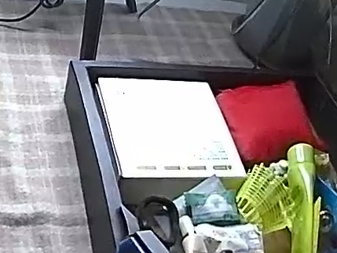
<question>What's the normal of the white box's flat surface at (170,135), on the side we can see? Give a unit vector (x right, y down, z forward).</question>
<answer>[0.31, -0.69, -0.65]</answer>
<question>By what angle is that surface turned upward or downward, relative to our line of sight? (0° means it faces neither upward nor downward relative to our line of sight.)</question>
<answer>up by 46°</answer>
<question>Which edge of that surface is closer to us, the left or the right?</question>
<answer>left</answer>
